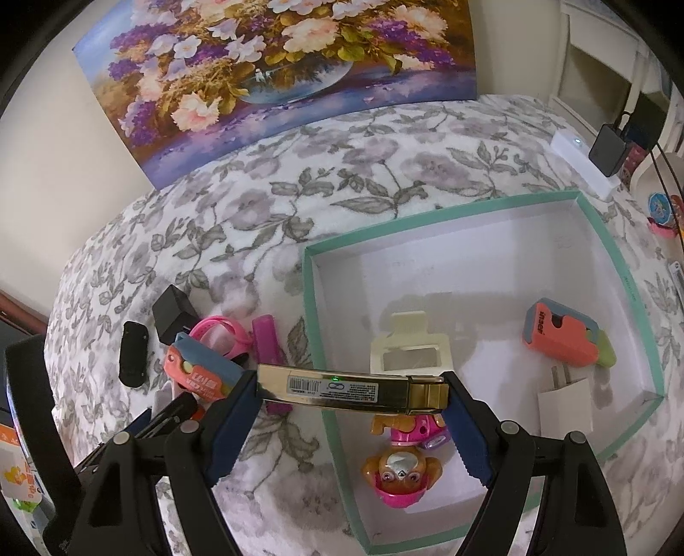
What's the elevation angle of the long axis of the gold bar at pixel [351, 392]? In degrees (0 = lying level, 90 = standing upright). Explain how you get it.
Ends: right [448, 397]; left [255, 378]
Axis, left to right (right, down, forward): x=0.99, y=0.06, z=-0.13
Up: x=-0.21, y=-0.45, z=-0.87
Result: 7 deg
